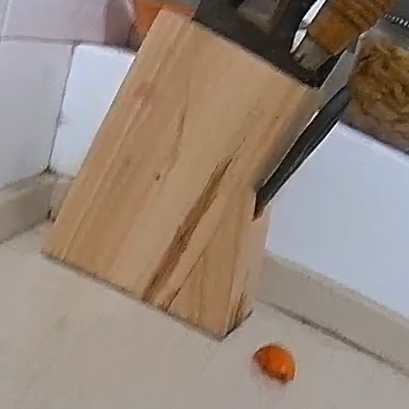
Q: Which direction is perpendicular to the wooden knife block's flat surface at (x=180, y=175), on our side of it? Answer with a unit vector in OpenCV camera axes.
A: (-0.35, 0.13, -0.93)
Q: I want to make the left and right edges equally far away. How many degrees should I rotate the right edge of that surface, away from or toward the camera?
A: turn it away from the camera by 22 degrees
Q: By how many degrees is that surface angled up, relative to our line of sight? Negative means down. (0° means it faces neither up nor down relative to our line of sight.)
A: -6
